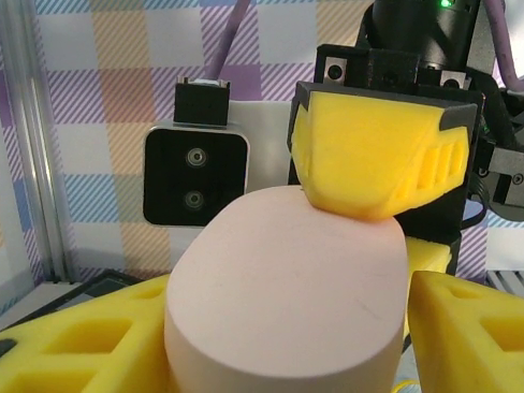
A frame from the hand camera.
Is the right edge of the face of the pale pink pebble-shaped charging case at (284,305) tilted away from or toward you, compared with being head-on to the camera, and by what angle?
8 degrees away from me
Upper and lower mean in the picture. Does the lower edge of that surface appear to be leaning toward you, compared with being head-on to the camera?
yes
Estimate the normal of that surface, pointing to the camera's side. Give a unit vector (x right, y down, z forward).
(0.08, -0.84, -0.54)
